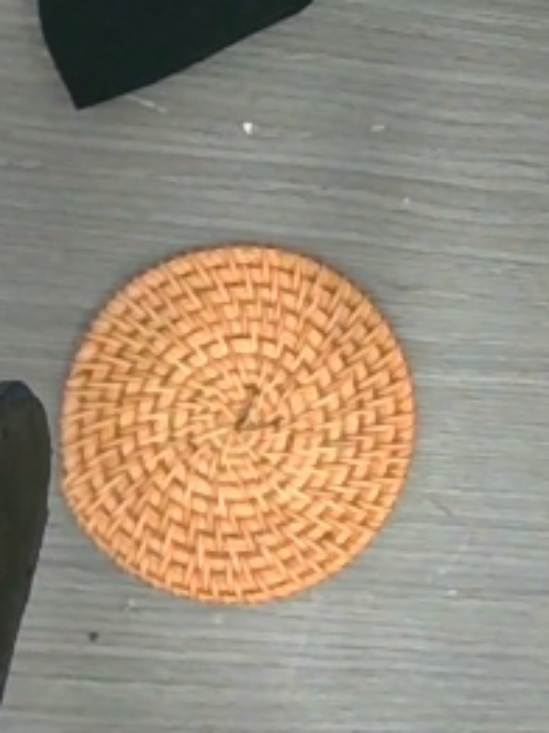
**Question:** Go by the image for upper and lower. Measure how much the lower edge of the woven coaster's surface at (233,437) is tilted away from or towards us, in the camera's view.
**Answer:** 7 degrees away from us

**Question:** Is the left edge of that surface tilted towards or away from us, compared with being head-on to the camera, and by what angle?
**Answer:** 1 degree towards us

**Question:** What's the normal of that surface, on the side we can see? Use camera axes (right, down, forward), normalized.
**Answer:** x=0.05, y=0.06, z=-1.00

